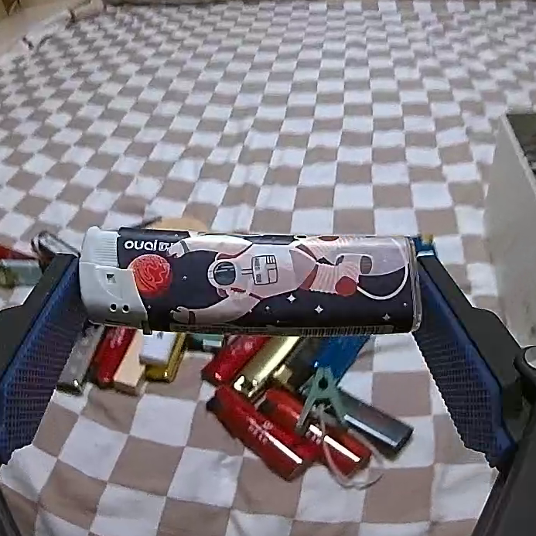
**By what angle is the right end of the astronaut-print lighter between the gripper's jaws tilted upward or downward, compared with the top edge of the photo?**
2 degrees downward

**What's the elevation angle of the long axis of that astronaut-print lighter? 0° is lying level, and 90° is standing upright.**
7 degrees

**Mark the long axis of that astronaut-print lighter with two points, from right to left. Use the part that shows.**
(420, 286) and (78, 273)

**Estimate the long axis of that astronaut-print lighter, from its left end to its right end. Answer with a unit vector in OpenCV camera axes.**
x=1.00, y=0.03, z=0.03

